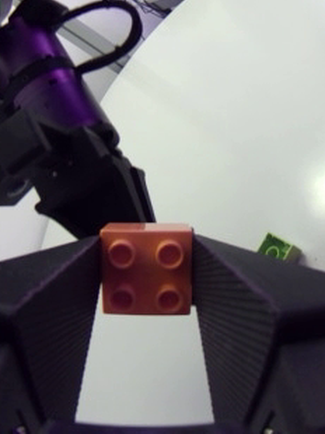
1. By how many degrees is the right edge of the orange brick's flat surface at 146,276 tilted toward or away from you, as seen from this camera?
3 deg toward
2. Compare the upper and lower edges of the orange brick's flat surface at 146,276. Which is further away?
Lower
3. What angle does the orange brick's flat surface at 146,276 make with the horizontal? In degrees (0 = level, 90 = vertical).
61 deg
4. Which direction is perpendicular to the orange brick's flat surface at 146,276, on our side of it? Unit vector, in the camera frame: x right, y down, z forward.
(0.01, 0.18, -0.98)
